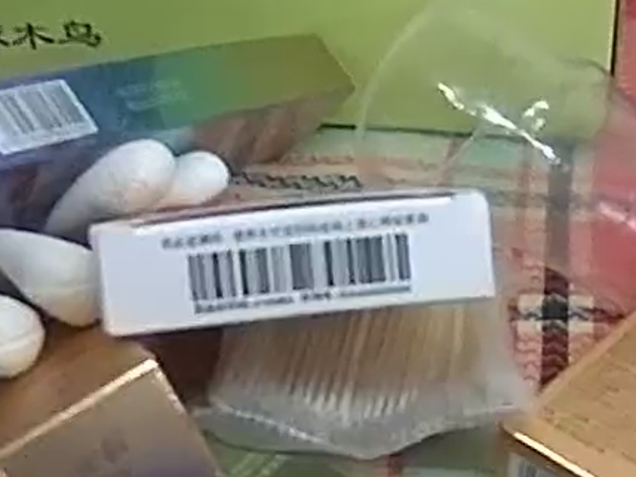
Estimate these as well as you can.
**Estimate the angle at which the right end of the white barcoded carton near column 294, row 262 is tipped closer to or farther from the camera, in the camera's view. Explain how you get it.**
Ends: right column 494, row 245; left column 95, row 285
Axis, left to right (right, down, forward): (0.99, -0.09, 0.10)
Result: farther by 5 deg

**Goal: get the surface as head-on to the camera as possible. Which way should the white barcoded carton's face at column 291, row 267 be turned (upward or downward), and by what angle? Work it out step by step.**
Normal (right, down, forward): (0.10, 0.02, -0.99)
Result: turn it up by 3 deg

